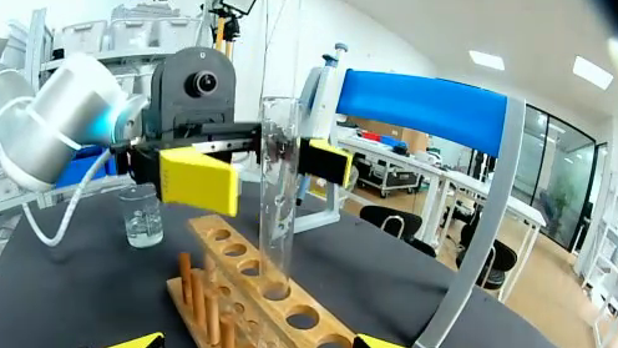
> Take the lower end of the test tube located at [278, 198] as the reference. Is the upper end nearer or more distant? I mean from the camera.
nearer
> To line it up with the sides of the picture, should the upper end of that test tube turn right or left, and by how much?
turn it left by 2 deg
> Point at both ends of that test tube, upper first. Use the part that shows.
[281, 97] and [273, 299]
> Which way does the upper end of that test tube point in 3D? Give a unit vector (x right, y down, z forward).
x=0.08, y=-0.96, z=-0.27
